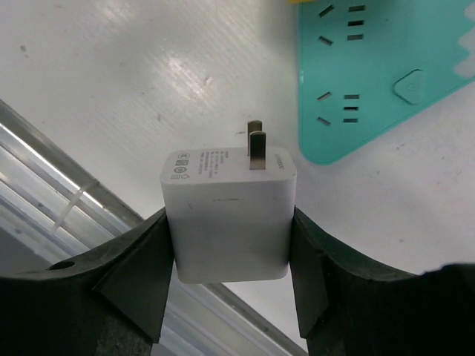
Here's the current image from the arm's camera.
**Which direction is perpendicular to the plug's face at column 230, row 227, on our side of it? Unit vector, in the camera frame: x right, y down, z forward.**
(0.02, 0.49, -0.87)

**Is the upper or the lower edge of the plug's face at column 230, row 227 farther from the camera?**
the lower edge

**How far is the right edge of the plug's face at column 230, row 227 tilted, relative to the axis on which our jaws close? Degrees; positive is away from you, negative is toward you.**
3

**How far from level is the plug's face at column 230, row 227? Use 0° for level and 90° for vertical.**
11°

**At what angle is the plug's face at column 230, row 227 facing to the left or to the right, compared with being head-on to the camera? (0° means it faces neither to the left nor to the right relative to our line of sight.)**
0°

